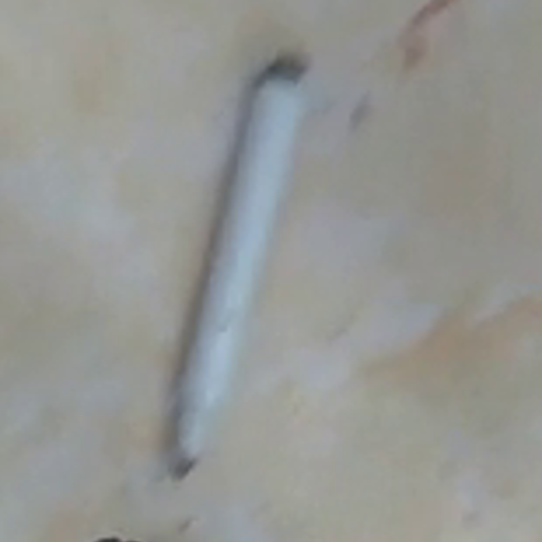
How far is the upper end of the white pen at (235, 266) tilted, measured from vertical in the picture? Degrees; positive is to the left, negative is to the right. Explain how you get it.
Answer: Ends: upper (290, 56); lower (181, 474)
Result: -15
